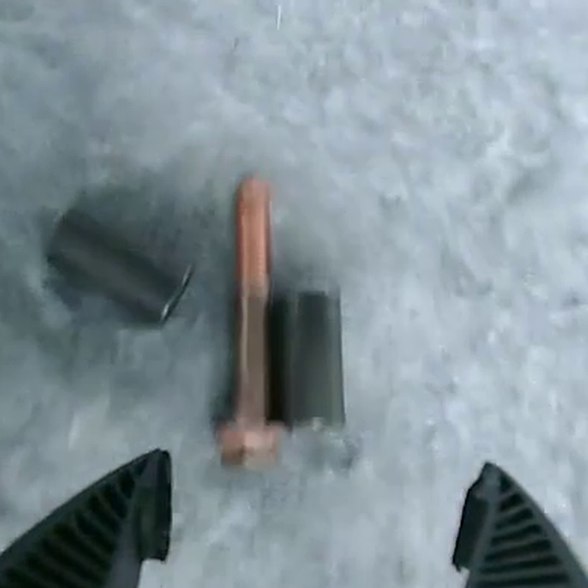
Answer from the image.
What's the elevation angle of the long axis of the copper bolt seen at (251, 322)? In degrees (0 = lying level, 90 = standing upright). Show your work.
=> Ends: upper (253, 177); lower (249, 465)
Axis, lower to upper (right, down, forward): [-0.01, -0.94, 0.33]
Up: [0.24, -0.24, -0.94]
Result: 5 degrees
